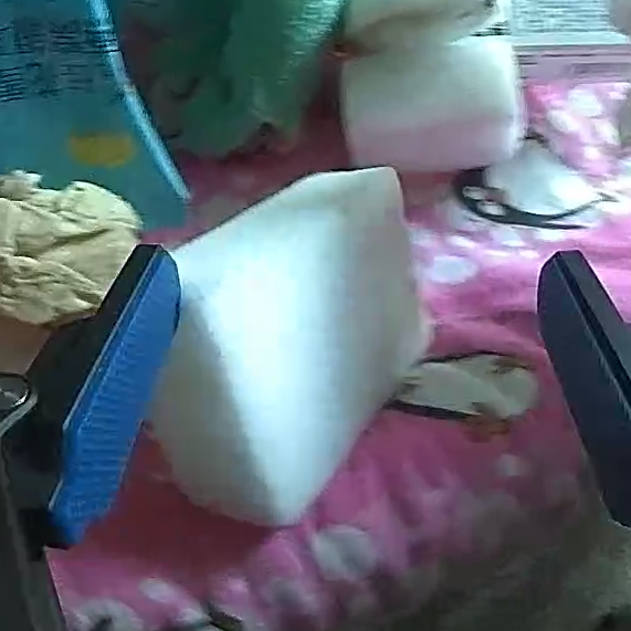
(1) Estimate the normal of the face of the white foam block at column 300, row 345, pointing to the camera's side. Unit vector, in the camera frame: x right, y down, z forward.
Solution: x=0.75, y=0.05, z=-0.66
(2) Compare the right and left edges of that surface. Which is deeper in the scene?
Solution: Right.
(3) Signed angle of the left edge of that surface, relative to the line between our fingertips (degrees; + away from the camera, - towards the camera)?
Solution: -51
